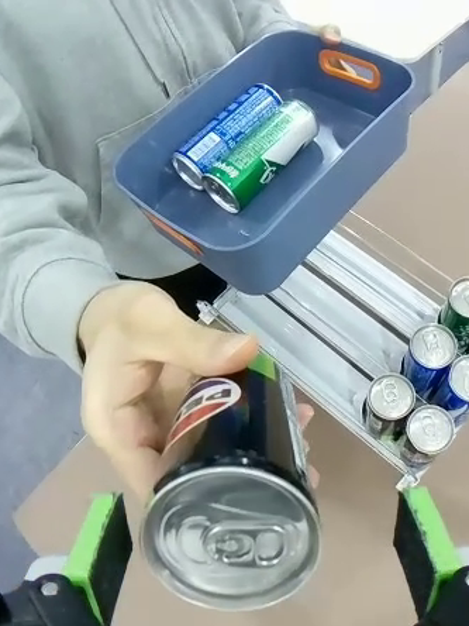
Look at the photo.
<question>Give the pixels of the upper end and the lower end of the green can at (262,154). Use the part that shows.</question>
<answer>(309,108) and (216,202)</answer>
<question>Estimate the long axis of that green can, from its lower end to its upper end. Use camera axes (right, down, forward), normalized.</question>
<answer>x=0.64, y=-0.75, z=0.17</answer>
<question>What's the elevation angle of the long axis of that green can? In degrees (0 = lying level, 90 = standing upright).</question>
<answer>2 deg</answer>
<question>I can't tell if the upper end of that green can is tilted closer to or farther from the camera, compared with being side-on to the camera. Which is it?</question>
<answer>Farther</answer>
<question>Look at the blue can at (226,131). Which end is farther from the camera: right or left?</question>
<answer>Right</answer>
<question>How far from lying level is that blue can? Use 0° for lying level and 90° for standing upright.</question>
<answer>0 deg</answer>
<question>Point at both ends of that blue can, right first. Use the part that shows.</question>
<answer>(274,90) and (178,174)</answer>
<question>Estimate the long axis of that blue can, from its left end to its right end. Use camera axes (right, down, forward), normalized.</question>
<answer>x=0.66, y=-0.73, z=0.19</answer>
